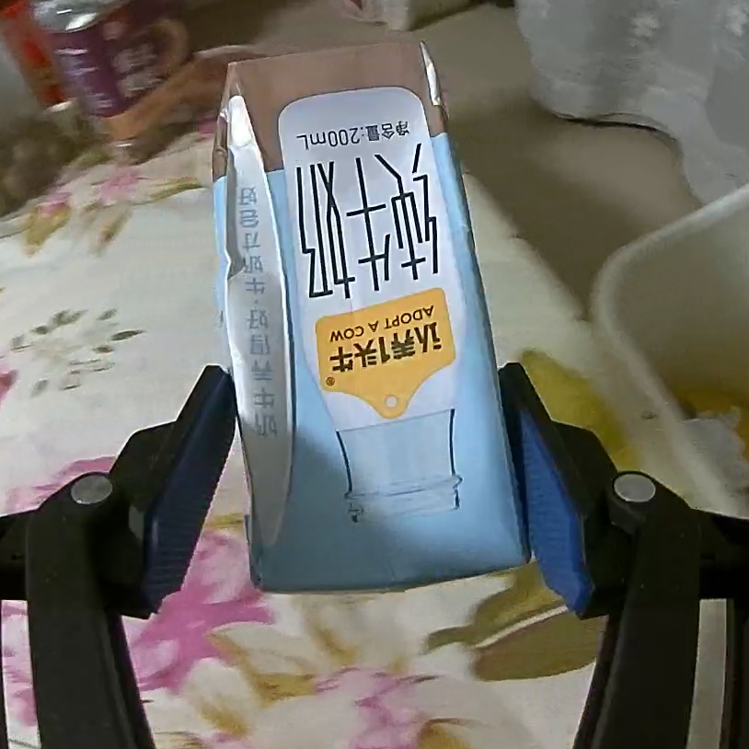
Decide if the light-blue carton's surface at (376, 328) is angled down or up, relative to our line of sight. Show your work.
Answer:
Normal (right, down, forward): (-0.10, -0.11, -0.99)
Result: up
